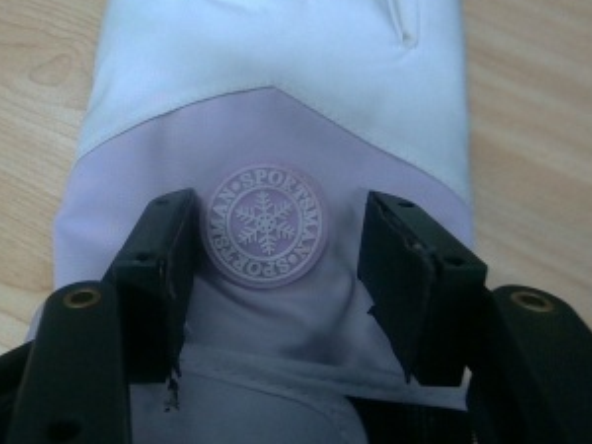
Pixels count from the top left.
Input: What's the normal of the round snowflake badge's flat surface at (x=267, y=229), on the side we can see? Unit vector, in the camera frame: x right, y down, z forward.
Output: [0.07, -0.06, -1.00]
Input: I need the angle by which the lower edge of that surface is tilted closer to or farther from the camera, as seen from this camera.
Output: 2 deg closer
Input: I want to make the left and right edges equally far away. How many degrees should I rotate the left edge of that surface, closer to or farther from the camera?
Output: 0 deg
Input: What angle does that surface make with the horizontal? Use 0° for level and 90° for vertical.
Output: 16 deg
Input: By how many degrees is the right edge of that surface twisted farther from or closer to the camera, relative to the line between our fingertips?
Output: 5 deg closer
